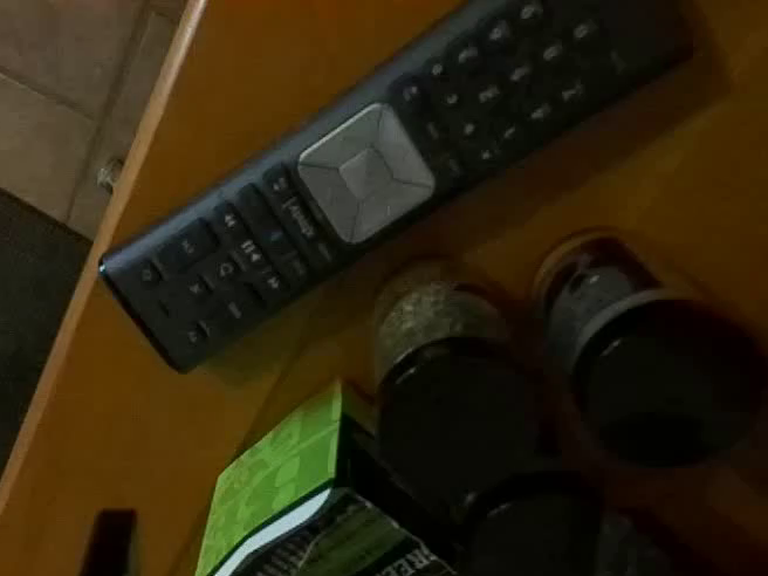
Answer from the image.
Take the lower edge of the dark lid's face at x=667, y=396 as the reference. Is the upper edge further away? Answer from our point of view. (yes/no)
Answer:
No
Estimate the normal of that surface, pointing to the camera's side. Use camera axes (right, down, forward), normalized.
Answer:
x=0.04, y=0.31, z=-0.95
